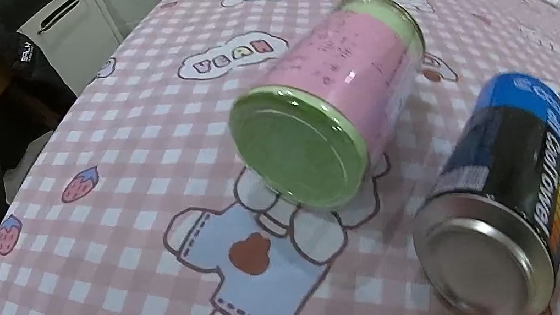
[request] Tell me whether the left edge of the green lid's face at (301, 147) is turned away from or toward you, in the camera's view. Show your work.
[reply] Normal (right, down, forward): [-0.46, 0.65, -0.61]
Result: Away from me.
